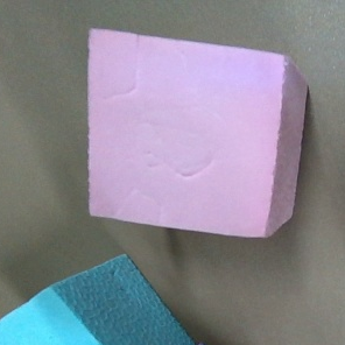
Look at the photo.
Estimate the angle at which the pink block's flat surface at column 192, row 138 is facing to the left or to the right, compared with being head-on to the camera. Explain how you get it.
Normal (right, down, forward): (-0.37, 0.07, -0.93)
Result: to the left by 20 degrees
